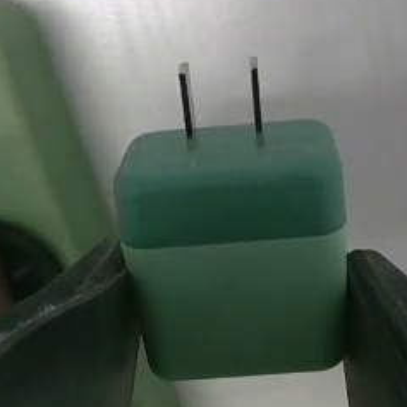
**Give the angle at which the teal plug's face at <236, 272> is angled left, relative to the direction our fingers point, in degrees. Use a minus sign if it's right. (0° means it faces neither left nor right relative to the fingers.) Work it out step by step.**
Normal (right, down, forward): (-0.07, 0.36, -0.93)
Fingers: (0.05, -0.79, 0.61)
Result: 0

